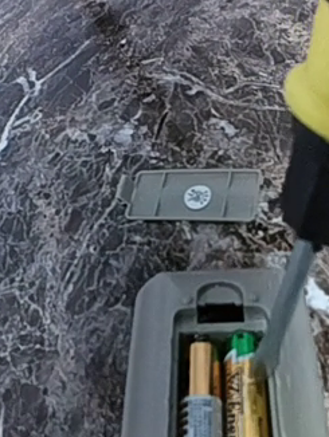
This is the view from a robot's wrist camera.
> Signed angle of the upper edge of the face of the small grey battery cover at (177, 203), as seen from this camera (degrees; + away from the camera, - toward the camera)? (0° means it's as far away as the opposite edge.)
32
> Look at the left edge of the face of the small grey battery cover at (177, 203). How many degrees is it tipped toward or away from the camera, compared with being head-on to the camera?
23° away
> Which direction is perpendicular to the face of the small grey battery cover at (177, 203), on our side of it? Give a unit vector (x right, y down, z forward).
[-0.37, -0.46, -0.81]
